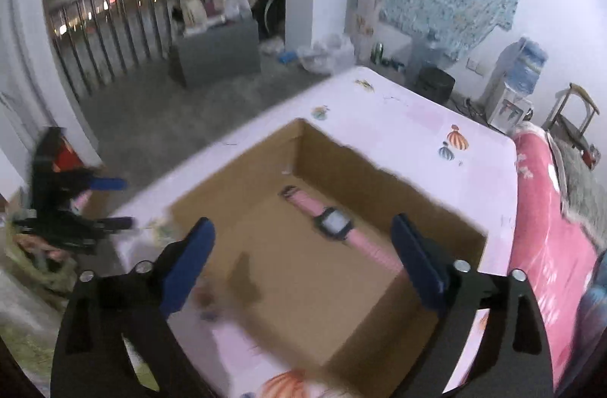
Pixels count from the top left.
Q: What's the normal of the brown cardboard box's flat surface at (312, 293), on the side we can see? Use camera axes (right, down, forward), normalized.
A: (0.02, -0.52, -0.85)
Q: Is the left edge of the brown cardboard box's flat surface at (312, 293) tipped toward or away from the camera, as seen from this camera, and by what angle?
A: 3° toward the camera.
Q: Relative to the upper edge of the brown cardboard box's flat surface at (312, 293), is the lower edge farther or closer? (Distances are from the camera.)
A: Closer.
